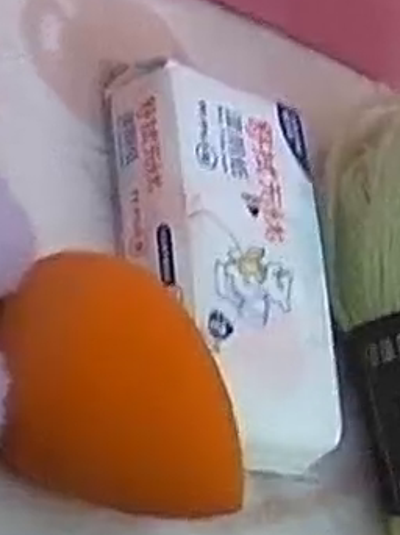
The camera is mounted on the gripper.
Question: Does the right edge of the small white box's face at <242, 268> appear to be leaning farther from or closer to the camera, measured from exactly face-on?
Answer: Farther

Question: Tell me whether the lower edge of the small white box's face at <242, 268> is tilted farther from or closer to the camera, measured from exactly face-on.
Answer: Closer

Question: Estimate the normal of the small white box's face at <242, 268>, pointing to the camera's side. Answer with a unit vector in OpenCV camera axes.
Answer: [0.66, -0.30, -0.69]

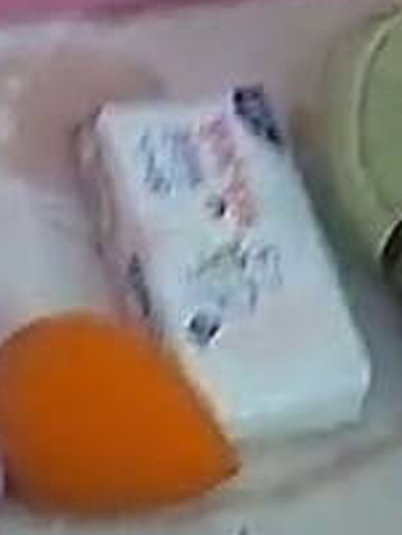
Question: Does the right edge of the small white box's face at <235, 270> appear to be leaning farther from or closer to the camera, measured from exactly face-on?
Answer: Farther

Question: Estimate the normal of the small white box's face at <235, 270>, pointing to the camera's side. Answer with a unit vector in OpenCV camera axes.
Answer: [0.26, -0.45, -0.85]

